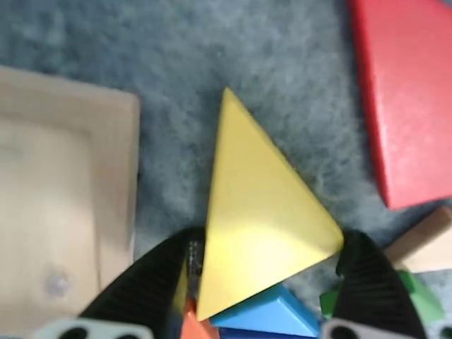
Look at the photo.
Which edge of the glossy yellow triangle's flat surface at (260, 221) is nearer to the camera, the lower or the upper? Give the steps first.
Normal (right, down, forward): [-0.02, 0.51, -0.86]
Result: the upper edge
